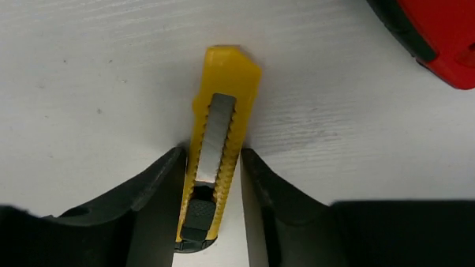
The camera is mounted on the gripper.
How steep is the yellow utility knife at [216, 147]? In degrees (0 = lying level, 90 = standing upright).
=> 4°
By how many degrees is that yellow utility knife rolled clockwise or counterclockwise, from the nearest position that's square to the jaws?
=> 11° CW
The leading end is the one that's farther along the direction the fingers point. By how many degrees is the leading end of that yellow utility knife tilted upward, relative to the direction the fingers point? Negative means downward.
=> 70
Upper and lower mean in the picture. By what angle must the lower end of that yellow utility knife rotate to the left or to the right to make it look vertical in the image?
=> turn it 12° right
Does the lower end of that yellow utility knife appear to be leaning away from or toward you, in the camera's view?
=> away
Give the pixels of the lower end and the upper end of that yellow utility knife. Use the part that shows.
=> [192, 254] and [238, 47]
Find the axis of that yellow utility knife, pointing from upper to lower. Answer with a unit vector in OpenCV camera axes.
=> (-0.21, 0.82, 0.53)
